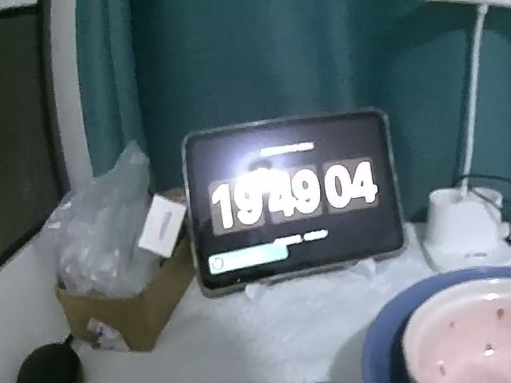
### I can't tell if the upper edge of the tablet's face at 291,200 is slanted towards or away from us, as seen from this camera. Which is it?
away

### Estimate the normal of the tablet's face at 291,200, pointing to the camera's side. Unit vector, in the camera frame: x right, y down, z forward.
(-0.01, -0.19, -0.98)

